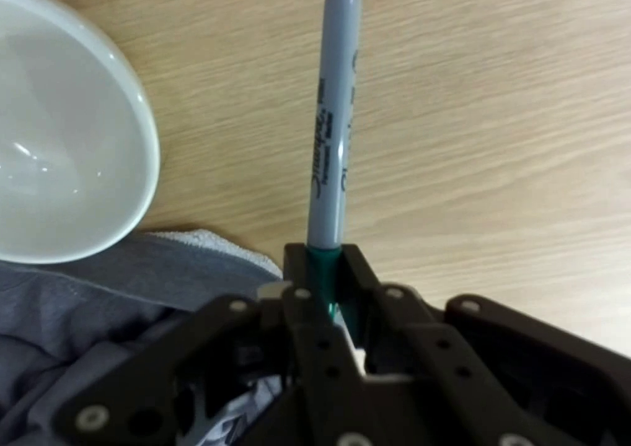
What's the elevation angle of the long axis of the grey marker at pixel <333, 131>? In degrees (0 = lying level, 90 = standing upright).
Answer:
17 degrees
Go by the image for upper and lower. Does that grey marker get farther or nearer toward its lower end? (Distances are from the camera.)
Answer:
farther
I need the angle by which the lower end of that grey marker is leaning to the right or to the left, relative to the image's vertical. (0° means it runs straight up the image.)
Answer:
5 degrees left
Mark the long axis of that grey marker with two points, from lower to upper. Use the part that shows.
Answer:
<322, 249> and <345, 0>
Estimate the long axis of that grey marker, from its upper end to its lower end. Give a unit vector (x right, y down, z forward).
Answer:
x=-0.07, y=0.94, z=0.34
